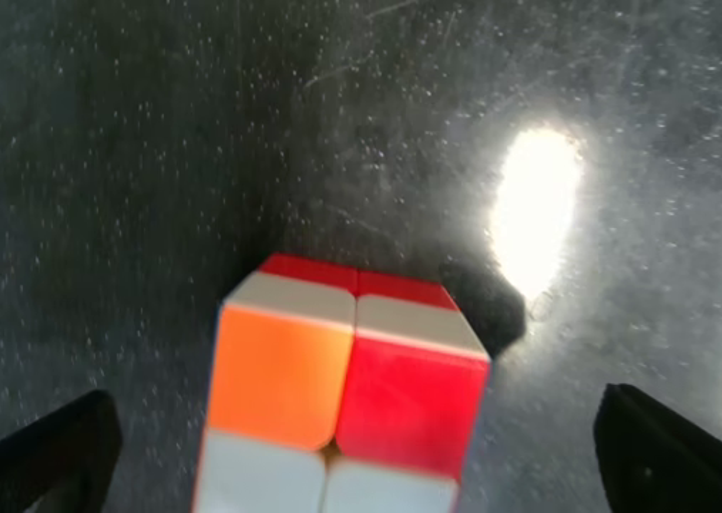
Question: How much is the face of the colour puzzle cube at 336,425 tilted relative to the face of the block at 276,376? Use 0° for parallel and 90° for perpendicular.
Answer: 0 degrees

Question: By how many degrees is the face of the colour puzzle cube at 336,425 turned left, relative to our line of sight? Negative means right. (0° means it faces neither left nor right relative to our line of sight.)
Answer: 4

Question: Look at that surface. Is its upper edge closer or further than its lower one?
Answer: Closer

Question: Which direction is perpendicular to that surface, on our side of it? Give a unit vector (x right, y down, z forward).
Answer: [-0.01, 0.17, -0.98]

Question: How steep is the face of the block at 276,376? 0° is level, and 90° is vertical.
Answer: 1 degree

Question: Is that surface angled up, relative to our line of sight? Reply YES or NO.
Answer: NO

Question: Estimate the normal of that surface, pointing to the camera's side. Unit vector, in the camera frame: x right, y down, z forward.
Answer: [-0.01, 0.16, -0.99]

